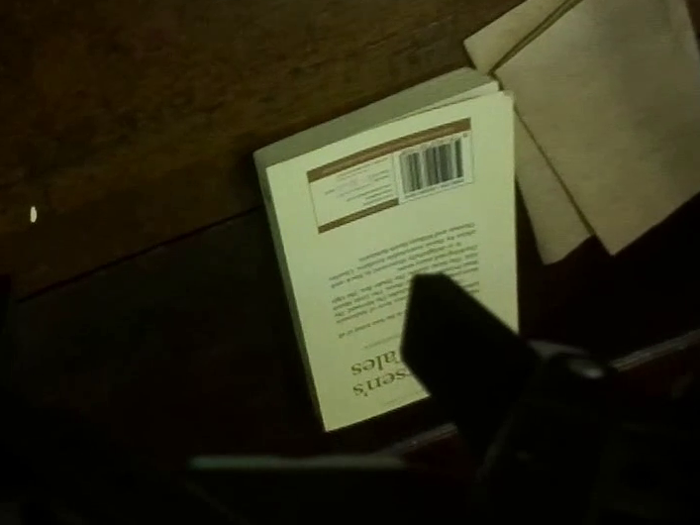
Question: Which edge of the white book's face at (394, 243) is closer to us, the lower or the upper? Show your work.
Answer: Normal (right, down, forward): [0.40, 0.51, -0.76]
Result: upper

